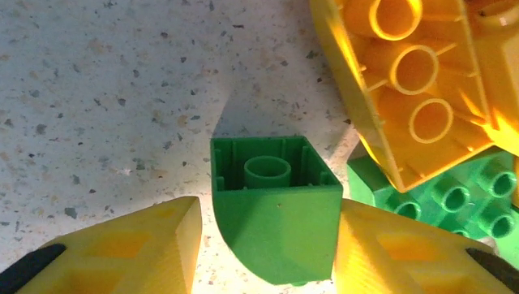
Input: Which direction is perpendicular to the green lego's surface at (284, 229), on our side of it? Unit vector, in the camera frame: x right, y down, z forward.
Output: x=0.05, y=0.46, z=-0.88
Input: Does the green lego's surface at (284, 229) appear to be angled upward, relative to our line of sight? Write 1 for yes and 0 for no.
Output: 0
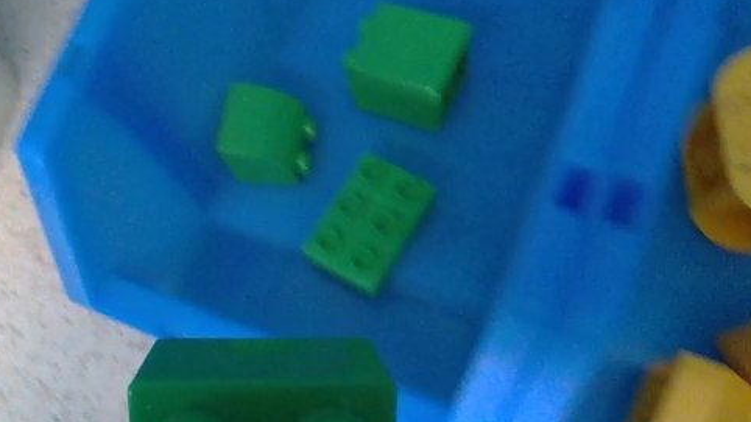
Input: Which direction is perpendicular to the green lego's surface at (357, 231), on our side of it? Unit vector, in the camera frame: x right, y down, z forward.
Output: x=-0.15, y=-0.29, z=-0.95
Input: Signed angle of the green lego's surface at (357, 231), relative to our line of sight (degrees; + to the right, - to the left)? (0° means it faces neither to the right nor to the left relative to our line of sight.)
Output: -11
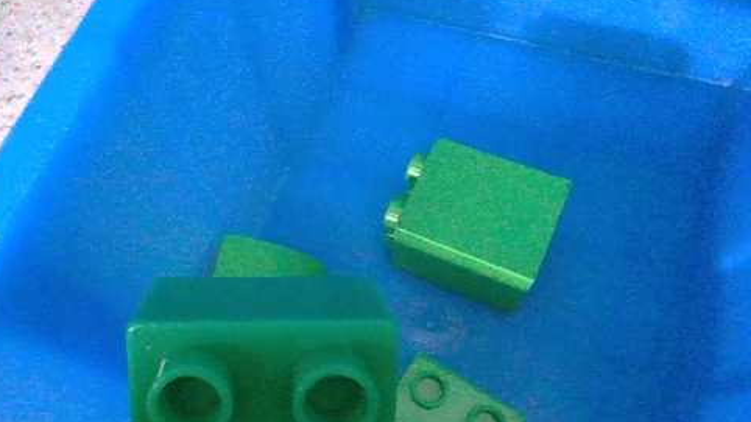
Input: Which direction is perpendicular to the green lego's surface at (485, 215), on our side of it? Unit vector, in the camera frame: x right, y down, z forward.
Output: x=-0.04, y=-0.37, z=-0.93
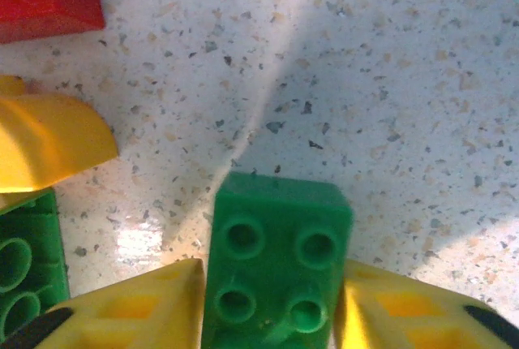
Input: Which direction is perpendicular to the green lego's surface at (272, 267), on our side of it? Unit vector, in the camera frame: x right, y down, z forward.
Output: x=0.00, y=0.20, z=-0.98
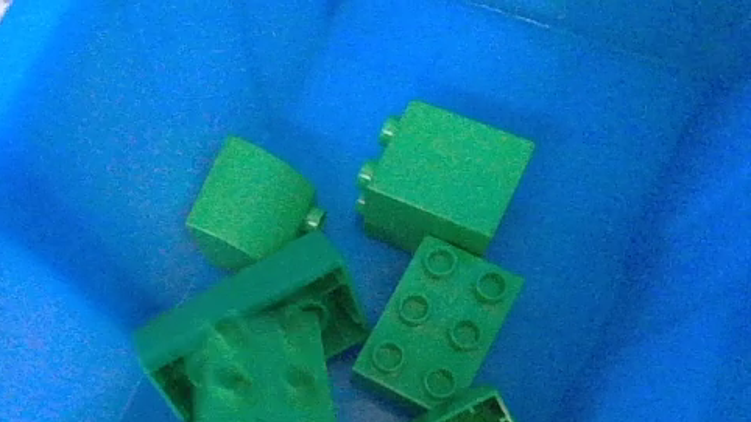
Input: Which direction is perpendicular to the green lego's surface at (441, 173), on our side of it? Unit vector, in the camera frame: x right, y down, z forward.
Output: x=0.03, y=-0.42, z=-0.91
